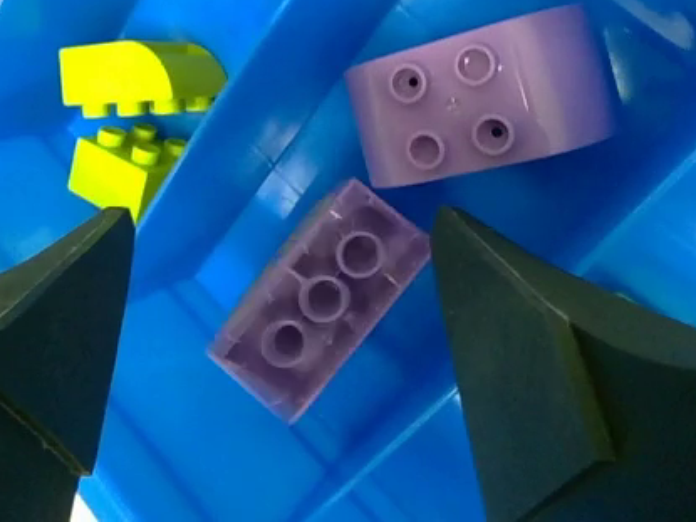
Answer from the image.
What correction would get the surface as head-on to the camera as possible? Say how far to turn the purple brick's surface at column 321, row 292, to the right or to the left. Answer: Turn it 3° left
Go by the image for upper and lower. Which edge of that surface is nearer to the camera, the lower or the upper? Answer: Upper
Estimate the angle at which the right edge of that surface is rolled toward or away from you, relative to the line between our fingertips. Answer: 0°
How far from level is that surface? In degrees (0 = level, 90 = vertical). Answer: 31°
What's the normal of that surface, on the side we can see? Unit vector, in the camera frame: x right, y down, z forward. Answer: (0.10, 0.20, -0.98)
